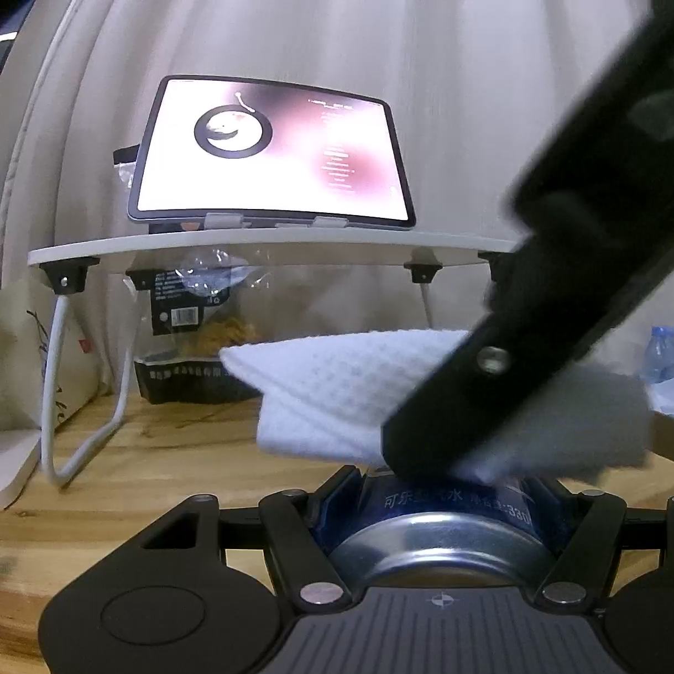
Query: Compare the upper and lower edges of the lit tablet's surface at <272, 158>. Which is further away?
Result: upper
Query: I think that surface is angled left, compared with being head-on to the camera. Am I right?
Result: no
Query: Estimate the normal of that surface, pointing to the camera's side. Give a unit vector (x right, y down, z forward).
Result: x=0.32, y=-0.33, z=-0.89
